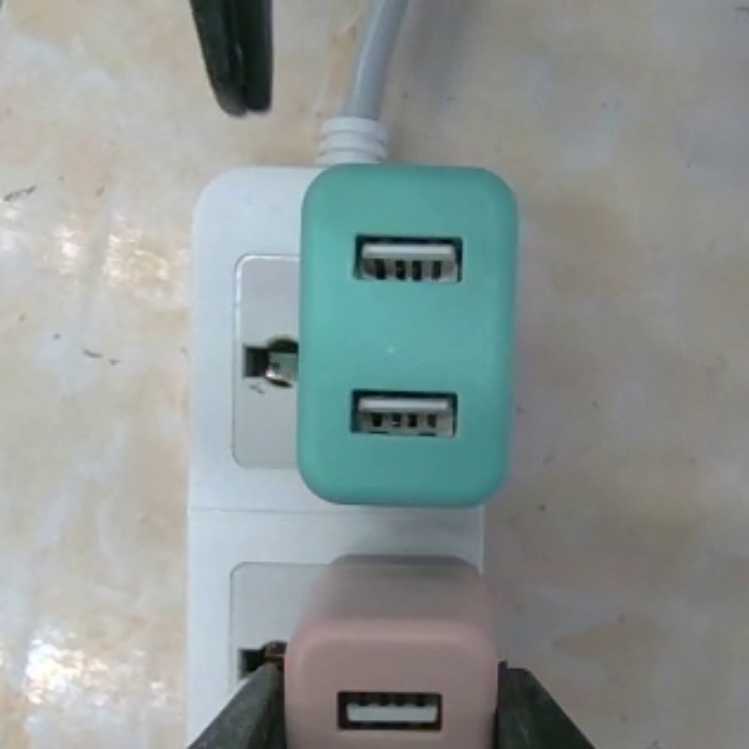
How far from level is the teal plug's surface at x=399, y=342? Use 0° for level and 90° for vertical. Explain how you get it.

Normal (right, down, forward): [-0.04, -0.06, -1.00]
Up: [0.01, -0.06, -1.00]
Result: 3 degrees.

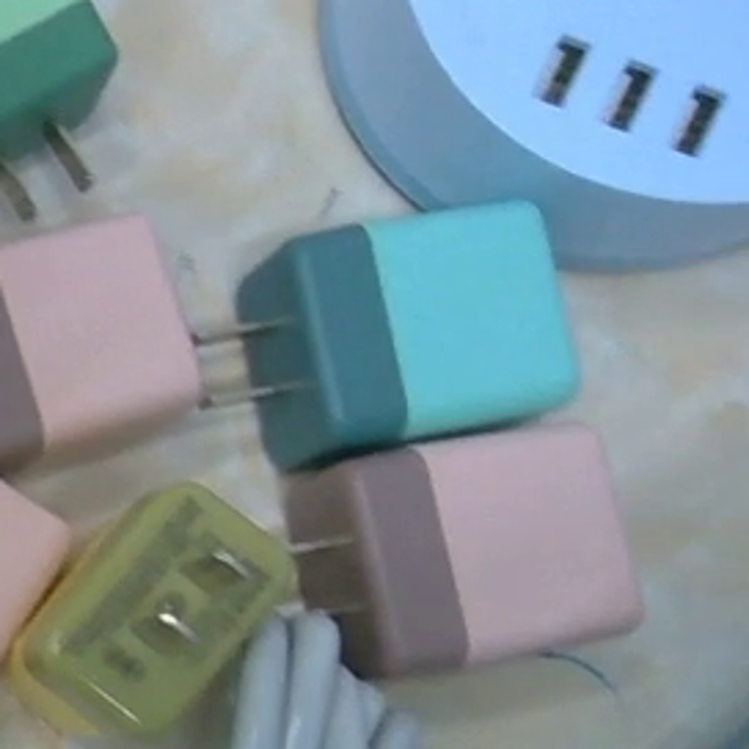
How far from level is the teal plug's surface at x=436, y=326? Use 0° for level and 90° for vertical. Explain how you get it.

Normal (right, down, forward): [0.44, -0.26, -0.86]
Up: [0.44, -0.27, -0.86]
Result: 1 degree.

